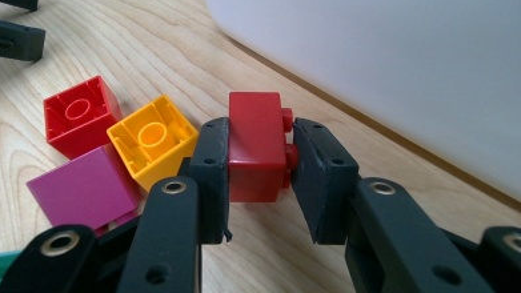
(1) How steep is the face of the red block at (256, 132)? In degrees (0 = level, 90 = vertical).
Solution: 10°.
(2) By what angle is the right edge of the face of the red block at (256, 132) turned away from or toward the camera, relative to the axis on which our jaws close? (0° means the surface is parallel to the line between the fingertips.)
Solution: 0°.
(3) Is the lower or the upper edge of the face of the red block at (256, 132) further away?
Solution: The upper edge.
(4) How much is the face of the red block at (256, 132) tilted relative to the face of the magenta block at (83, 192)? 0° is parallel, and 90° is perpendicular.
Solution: 42°.
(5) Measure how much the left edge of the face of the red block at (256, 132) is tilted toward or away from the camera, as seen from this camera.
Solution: 4° toward the camera.
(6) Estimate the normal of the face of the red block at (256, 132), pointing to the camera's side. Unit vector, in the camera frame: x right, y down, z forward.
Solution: (0.07, -0.57, -0.82)
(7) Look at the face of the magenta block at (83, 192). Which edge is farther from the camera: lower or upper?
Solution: The lower edge.
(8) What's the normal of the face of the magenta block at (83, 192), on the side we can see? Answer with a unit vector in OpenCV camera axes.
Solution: (0.27, 0.10, -0.96)
